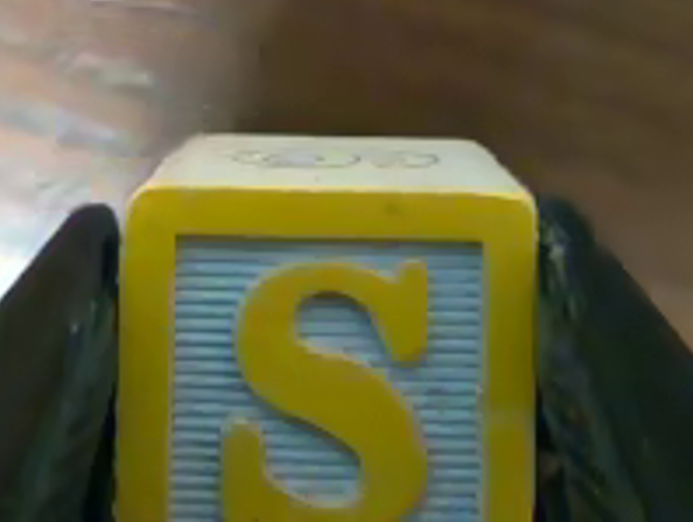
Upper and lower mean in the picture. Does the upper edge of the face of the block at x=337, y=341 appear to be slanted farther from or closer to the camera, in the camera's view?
Closer to the camera.
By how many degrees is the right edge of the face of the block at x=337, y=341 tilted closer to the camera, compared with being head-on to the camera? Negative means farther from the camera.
-4
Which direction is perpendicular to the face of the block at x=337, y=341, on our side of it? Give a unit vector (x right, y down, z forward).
(0.08, 0.21, -0.97)
